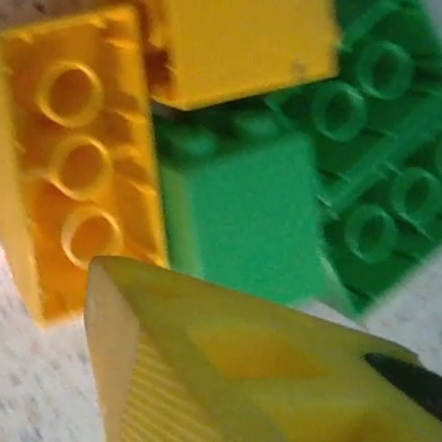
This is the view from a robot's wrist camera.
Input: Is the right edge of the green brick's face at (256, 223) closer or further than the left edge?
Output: Further.
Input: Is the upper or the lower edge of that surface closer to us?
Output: Upper.
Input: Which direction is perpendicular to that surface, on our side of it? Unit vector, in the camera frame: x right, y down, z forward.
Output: x=0.60, y=0.30, z=-0.74
